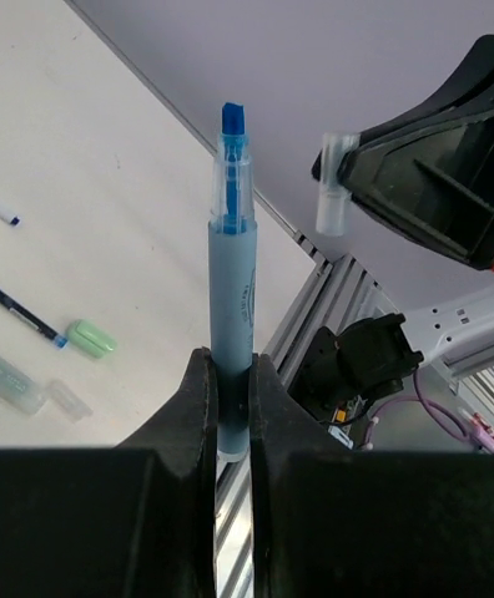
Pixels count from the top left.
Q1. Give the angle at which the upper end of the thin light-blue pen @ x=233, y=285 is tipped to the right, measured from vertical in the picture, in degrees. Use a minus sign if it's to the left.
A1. 0

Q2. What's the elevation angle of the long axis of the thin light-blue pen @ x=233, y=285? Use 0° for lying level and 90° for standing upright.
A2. 48°

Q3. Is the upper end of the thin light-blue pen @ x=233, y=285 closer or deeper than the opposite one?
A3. closer

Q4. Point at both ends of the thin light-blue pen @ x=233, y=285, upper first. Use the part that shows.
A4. x=233, y=104 and x=233, y=461

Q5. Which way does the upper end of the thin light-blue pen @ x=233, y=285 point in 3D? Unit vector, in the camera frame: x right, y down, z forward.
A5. [0.02, -0.86, -0.51]

